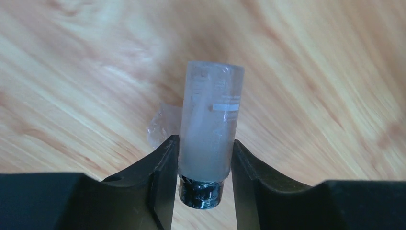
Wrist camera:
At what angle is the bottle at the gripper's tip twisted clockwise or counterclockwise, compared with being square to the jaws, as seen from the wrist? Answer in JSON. {"direction": "CW", "degrees": 7}
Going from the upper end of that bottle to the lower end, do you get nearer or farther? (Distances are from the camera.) farther
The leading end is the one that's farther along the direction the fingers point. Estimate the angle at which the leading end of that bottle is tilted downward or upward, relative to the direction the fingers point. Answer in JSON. {"direction": "up", "degrees": 48}
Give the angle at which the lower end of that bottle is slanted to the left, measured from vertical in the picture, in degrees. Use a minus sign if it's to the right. 7
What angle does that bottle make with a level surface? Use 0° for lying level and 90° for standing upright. 11°
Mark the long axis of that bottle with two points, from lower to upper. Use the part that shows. (x=198, y=208) and (x=215, y=62)
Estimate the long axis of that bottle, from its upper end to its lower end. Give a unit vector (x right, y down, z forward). [-0.11, 0.98, 0.14]
